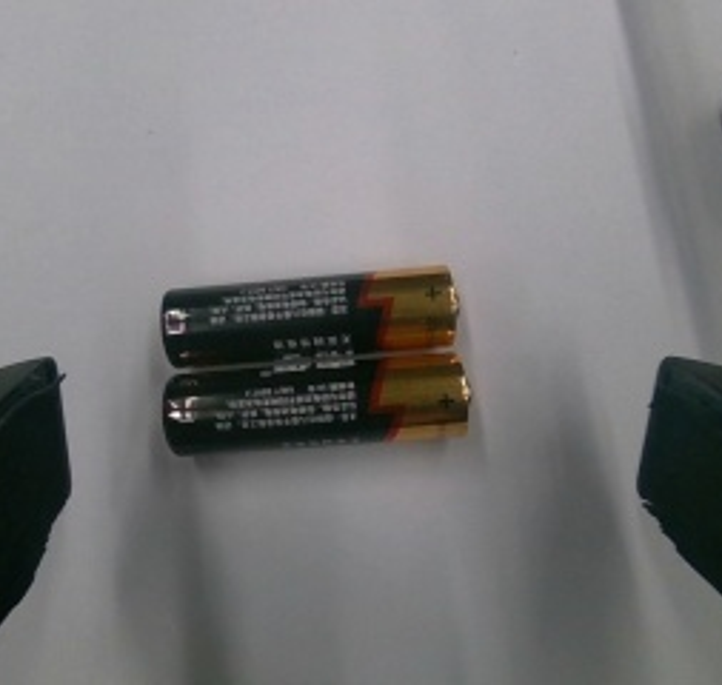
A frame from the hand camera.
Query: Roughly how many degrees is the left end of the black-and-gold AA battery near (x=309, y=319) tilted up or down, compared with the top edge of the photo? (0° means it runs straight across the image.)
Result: 4 degrees down
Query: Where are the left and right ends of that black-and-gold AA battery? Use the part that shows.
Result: (x=162, y=330) and (x=458, y=308)
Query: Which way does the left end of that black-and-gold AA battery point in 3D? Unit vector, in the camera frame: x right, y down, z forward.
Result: [-1.00, 0.07, -0.04]
